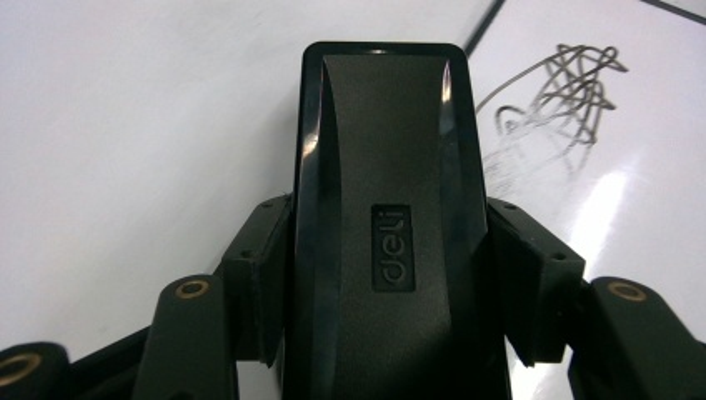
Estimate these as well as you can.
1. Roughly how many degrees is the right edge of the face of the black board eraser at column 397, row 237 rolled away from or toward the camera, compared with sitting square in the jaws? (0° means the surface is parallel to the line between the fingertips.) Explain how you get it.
Normal (right, down, forward): (0.02, -0.34, -0.94)
Line between the fingertips: (1.00, 0.00, 0.00)
Result: away from the camera by 1°
